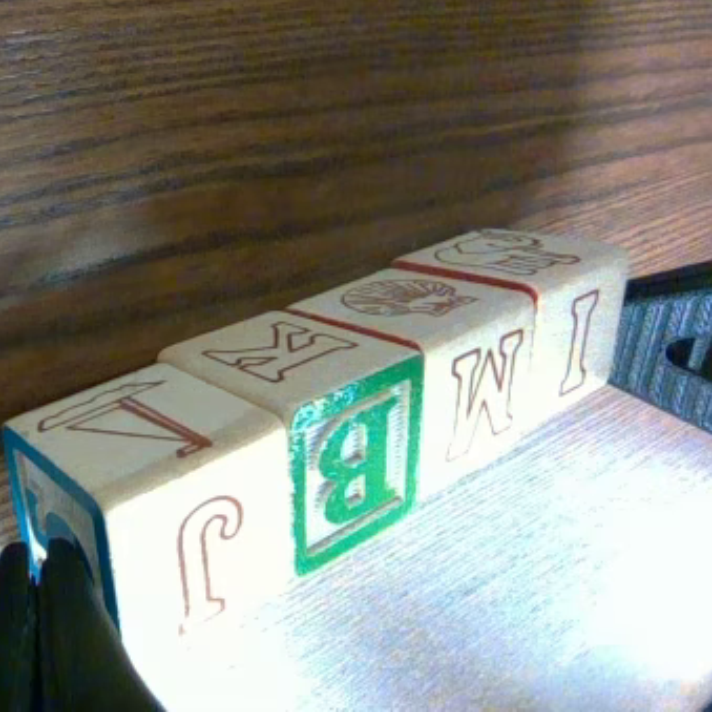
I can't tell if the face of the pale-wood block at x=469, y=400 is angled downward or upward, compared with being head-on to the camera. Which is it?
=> Downward
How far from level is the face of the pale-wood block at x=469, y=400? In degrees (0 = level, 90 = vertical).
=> 0°
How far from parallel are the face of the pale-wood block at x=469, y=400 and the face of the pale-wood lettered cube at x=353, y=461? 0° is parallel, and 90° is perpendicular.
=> 1°
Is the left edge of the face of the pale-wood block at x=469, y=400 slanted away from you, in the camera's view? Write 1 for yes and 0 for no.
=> 0
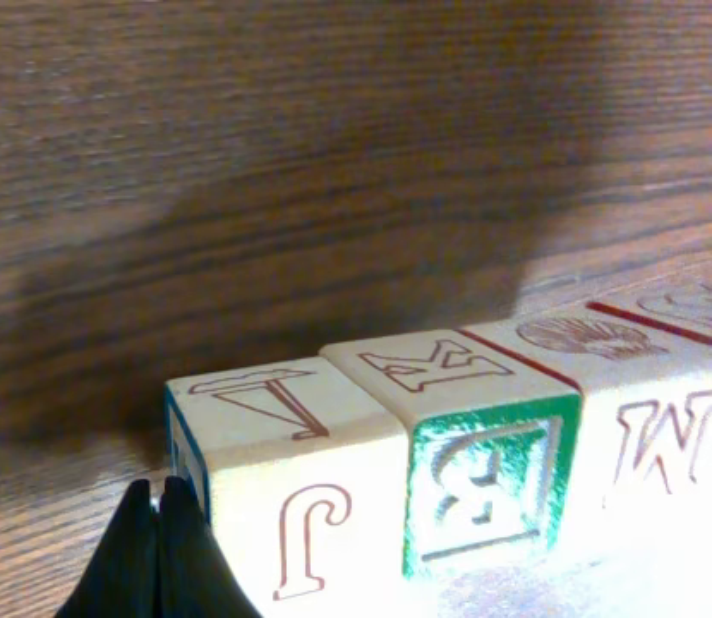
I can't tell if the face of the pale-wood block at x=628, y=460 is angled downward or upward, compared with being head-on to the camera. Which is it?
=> Downward
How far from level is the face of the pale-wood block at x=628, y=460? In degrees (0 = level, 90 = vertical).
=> 10°
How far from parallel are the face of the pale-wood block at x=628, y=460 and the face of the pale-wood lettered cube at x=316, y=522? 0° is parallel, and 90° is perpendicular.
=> 3°
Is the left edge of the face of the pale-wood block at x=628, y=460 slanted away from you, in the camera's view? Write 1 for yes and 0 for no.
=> 0
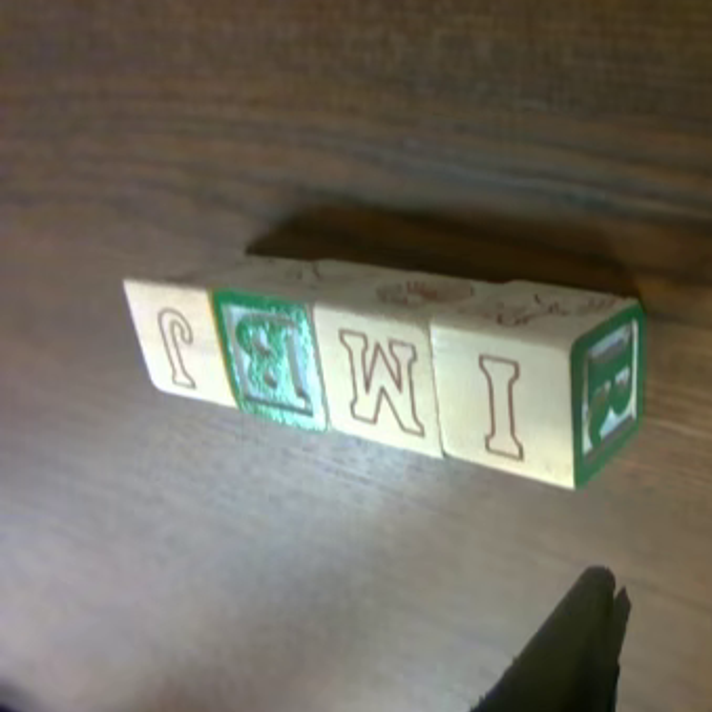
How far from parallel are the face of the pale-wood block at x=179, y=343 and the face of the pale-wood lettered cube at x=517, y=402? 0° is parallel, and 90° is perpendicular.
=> 1°
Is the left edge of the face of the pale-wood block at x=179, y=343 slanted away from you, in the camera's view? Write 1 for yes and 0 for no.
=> 1
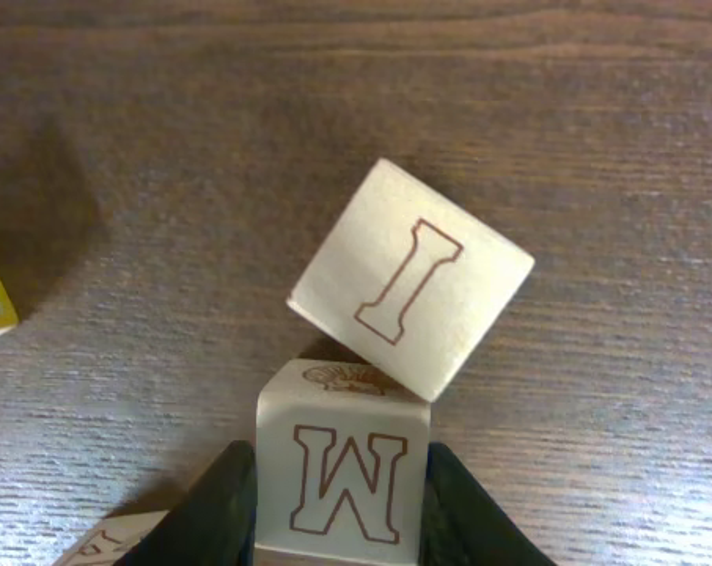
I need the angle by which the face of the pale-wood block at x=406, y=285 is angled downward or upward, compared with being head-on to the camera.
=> Downward by 5°
